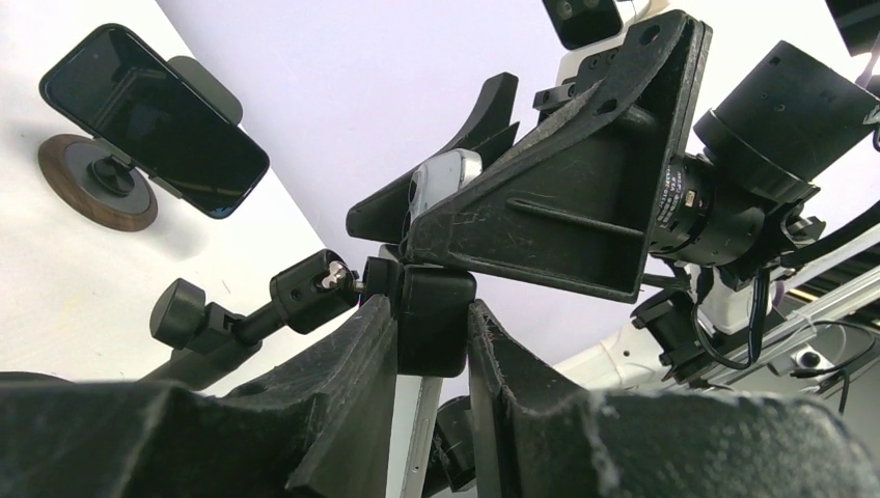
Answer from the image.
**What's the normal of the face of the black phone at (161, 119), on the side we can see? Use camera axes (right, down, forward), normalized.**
x=0.68, y=0.24, z=-0.70

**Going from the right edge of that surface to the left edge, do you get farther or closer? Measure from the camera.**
closer

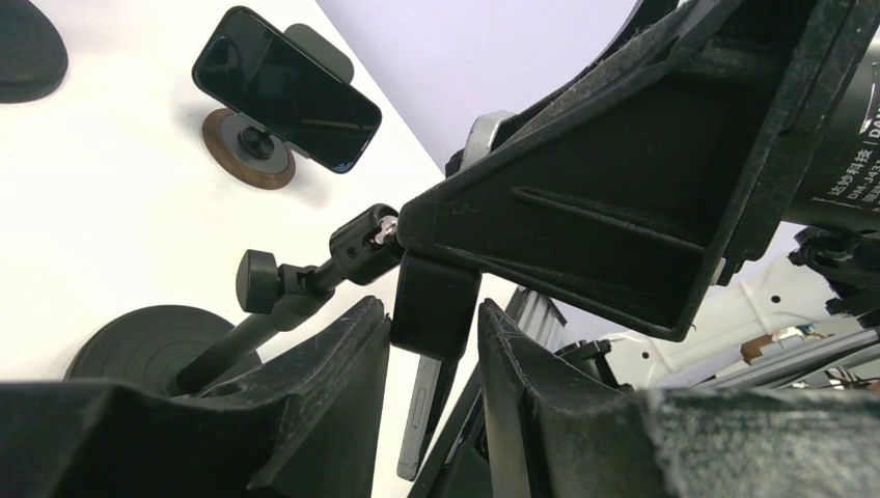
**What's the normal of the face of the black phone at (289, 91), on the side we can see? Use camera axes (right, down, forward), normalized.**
x=0.45, y=0.35, z=-0.82

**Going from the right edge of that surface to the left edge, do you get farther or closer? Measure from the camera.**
closer

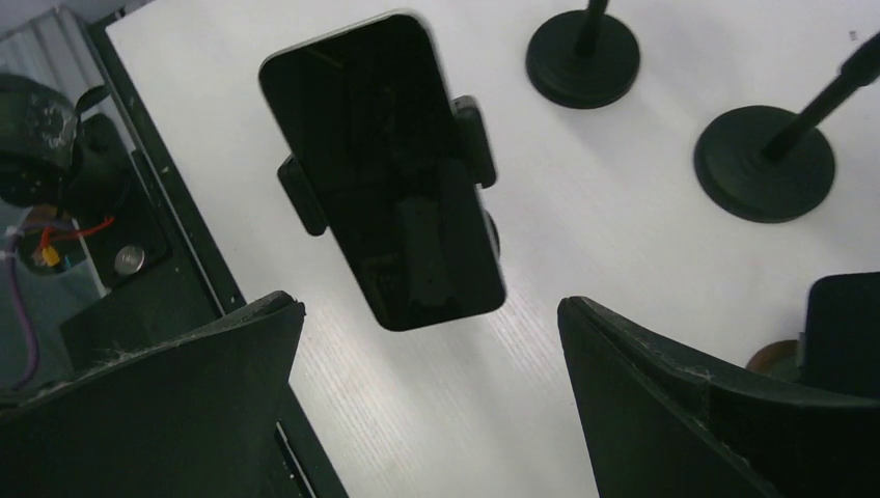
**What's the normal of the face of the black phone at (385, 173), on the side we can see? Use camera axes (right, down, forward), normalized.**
x=0.00, y=0.53, z=-0.85

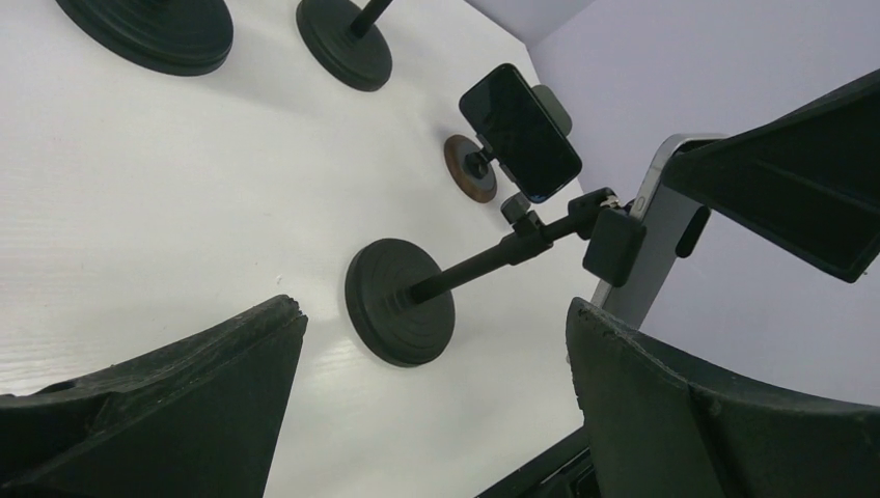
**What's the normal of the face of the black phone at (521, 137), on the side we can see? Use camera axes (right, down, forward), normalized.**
x=0.07, y=0.25, z=-0.97

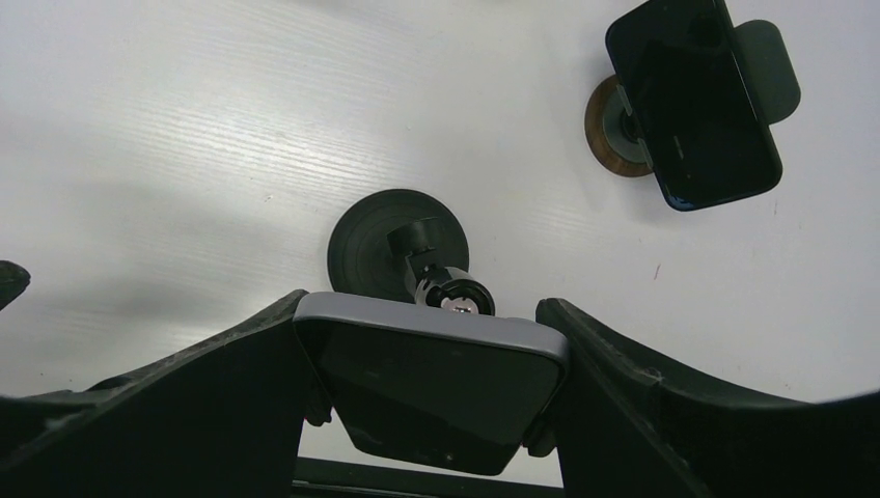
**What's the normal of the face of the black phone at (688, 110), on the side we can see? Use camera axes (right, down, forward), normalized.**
x=-0.64, y=0.37, z=-0.67

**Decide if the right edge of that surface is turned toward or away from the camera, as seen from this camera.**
toward the camera

